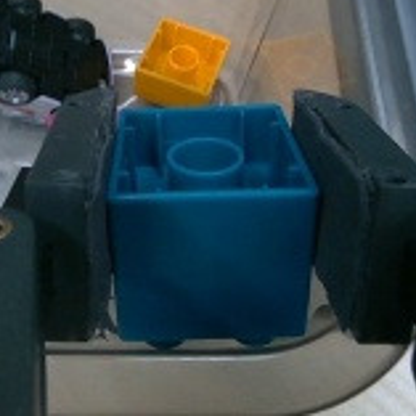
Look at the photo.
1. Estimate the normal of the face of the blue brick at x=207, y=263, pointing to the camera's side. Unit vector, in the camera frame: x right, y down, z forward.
(0.09, 0.45, -0.89)
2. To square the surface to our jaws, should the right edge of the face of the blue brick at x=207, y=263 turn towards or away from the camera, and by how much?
0°.
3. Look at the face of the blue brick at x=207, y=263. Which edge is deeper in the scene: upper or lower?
Lower.
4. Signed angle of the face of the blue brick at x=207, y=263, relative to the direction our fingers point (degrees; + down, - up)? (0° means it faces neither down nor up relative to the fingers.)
-2
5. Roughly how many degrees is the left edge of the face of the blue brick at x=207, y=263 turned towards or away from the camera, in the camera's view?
Towards by 6°.
